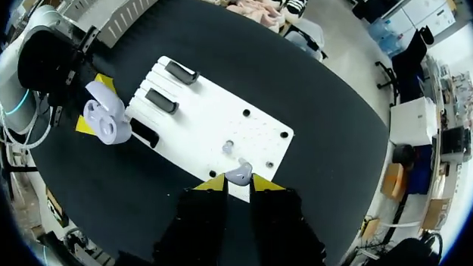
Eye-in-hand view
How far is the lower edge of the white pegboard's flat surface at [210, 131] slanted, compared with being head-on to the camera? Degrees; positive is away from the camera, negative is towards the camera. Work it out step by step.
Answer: Normal (right, down, forward): [0.15, -0.07, -0.99]
Result: -5
